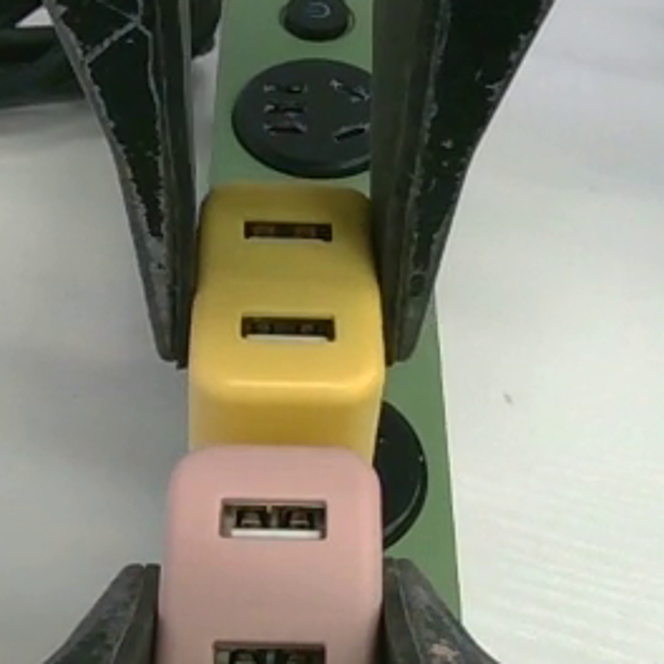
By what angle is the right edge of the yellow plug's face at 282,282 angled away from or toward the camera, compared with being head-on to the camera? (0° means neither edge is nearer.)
2 degrees away from the camera.

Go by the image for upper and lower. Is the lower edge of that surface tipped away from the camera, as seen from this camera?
No.

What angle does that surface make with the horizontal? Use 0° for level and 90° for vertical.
3 degrees.

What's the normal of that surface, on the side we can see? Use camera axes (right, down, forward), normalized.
x=0.07, y=-0.61, z=-0.79

